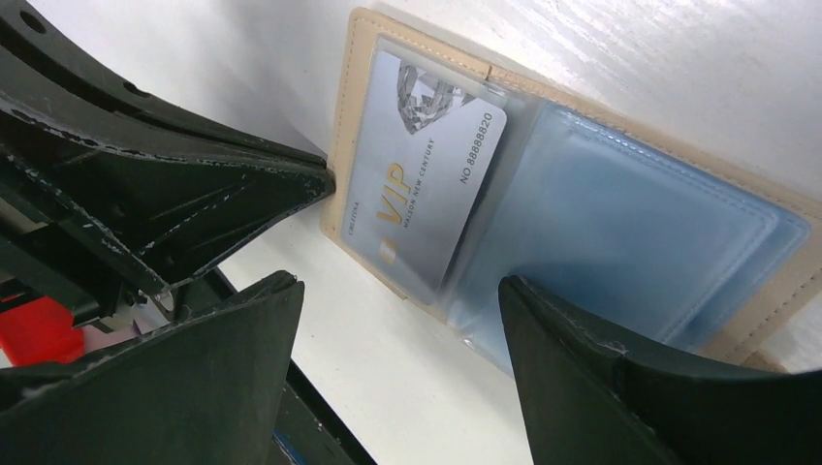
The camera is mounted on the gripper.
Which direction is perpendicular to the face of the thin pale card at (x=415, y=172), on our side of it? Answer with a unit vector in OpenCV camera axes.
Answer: (-0.59, 0.34, -0.73)
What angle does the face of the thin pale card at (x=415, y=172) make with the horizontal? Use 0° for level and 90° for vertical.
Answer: 2 degrees.
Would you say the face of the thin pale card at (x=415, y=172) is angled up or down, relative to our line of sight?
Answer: Down.
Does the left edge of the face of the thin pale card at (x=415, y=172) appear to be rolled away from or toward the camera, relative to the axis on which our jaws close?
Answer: Away.
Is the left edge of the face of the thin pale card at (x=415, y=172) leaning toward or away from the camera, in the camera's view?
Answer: Away.
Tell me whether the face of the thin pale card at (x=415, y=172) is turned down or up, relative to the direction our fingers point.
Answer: Up.
